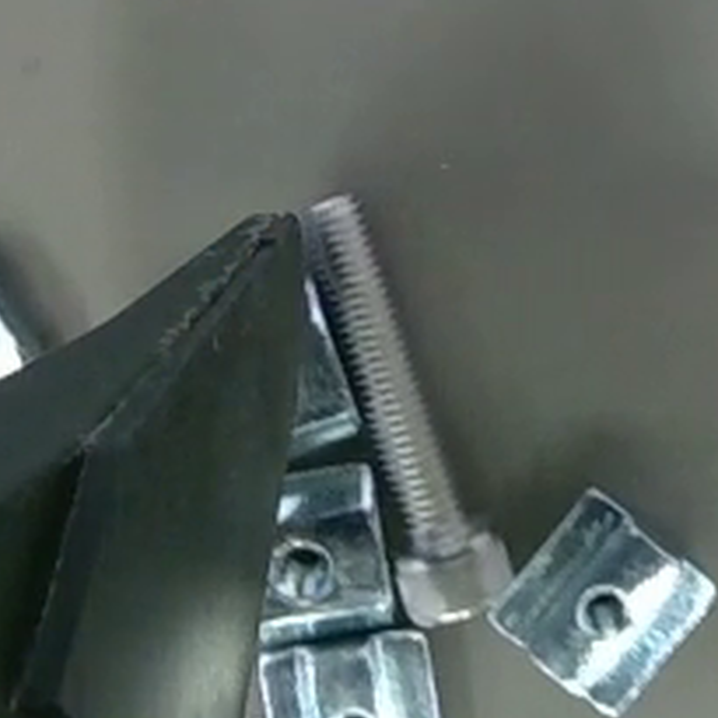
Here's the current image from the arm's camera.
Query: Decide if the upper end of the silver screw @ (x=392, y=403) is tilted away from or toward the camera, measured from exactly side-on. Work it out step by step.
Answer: Ends: upper (x=320, y=201); lower (x=467, y=616)
Axis, lower to upper (right, down, forward): x=-0.34, y=-0.92, z=-0.19
Result: toward
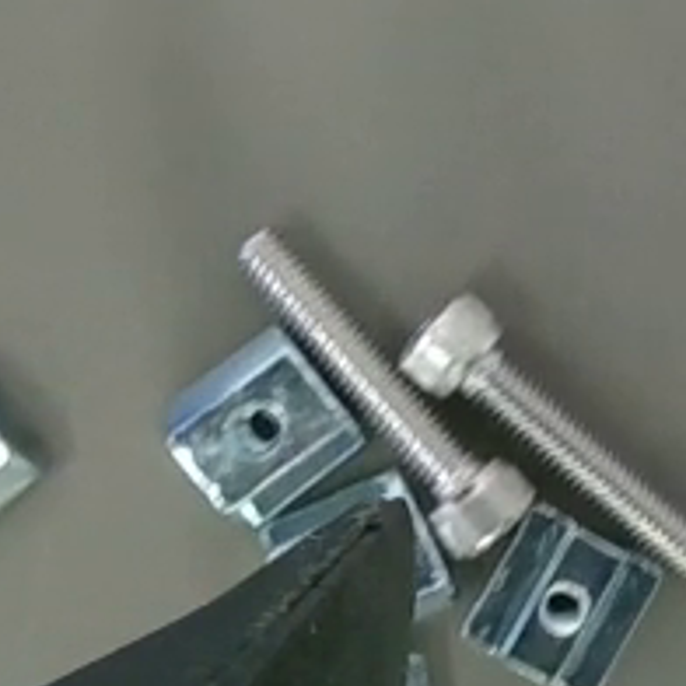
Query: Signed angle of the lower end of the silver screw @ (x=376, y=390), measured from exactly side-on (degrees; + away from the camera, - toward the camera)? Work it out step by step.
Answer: Ends: lower (x=502, y=535); upper (x=247, y=241)
Axis, upper to lower (right, down, forward): x=0.64, y=0.76, z=-0.09
Result: -3
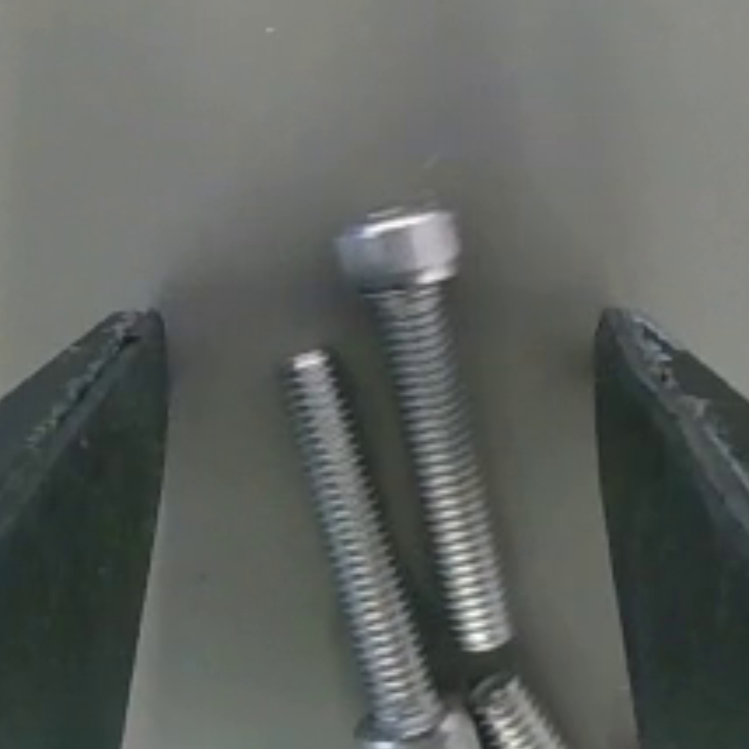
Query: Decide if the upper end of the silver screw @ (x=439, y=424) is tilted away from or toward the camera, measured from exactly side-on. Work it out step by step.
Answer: Ends: upper (x=392, y=209); lower (x=489, y=651)
Axis, lower to upper (right, down, forward): x=-0.21, y=-0.96, z=-0.16
Result: toward
